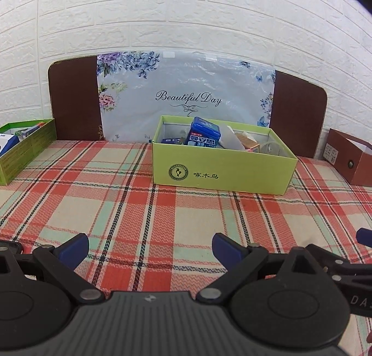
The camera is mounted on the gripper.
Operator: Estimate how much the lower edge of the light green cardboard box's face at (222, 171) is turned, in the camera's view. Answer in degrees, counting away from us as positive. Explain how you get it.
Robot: Normal (right, down, forward): x=-0.01, y=0.58, z=-0.81
Result: 34
